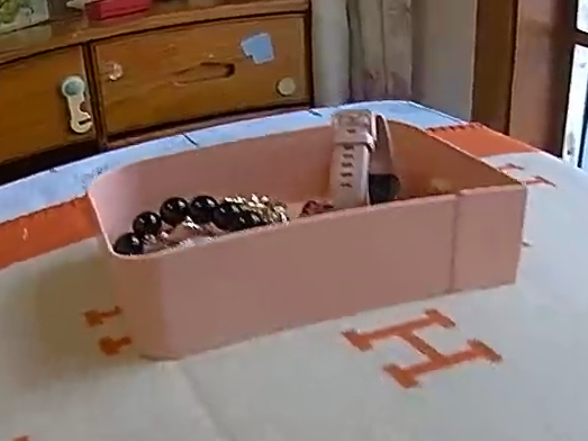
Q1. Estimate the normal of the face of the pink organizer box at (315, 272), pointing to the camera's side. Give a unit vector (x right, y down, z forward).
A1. [0.34, 0.35, -0.87]

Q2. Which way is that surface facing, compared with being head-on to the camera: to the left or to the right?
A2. To the right.

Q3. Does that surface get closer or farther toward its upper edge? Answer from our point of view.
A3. Closer.

